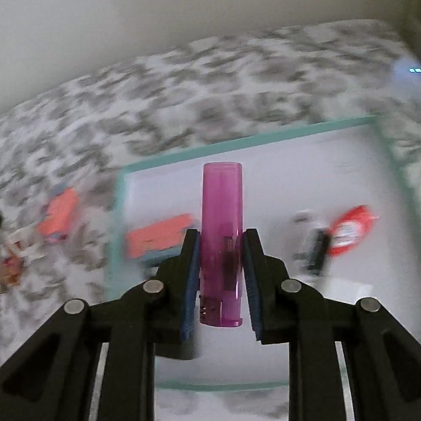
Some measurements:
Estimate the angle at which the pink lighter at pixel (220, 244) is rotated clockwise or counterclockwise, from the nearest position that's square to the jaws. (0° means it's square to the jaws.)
1° clockwise.
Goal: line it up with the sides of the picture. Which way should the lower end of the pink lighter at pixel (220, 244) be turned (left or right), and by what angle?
Turn it 1° right.
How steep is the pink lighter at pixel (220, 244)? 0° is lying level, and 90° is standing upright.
15°.
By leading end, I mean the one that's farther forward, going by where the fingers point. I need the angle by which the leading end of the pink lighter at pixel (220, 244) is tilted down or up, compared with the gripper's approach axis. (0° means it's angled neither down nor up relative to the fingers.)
59° up.
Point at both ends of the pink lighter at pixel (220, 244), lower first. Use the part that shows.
(218, 326) and (221, 162)
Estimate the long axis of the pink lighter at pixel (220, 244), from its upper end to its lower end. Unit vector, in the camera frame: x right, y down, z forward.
(-0.03, 0.99, -0.11)
